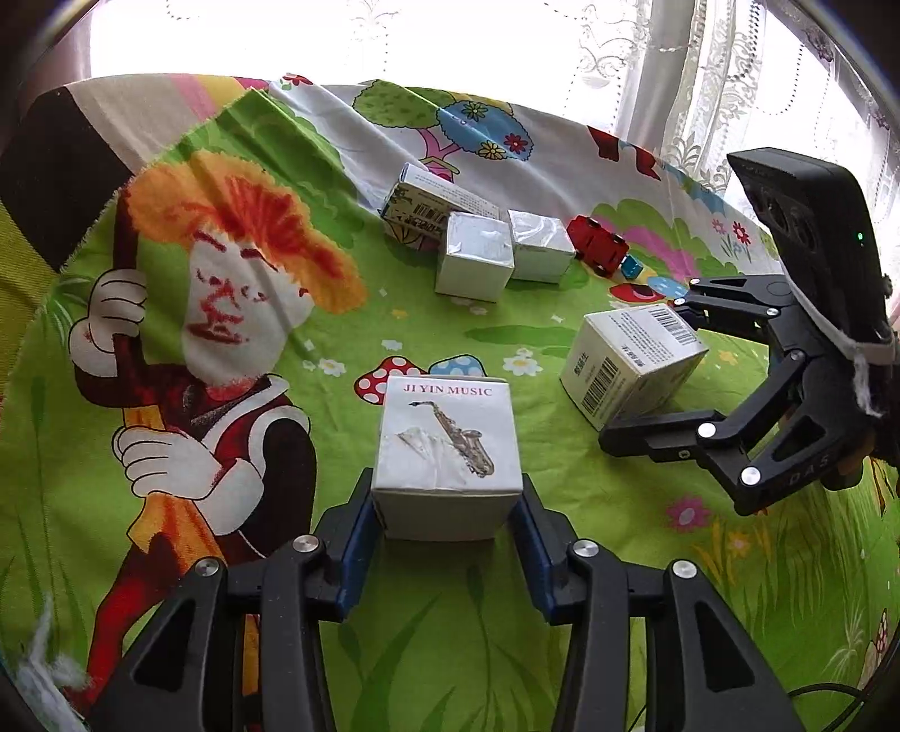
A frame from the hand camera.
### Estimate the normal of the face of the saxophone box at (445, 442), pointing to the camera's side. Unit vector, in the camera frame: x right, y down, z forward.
(0.08, -0.69, -0.72)

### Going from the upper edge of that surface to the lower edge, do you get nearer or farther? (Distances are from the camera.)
nearer

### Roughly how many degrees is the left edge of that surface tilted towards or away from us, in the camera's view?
towards by 5 degrees

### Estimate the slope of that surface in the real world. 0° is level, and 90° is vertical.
1 degree

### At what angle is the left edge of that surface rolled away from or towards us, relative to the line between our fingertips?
towards by 3 degrees

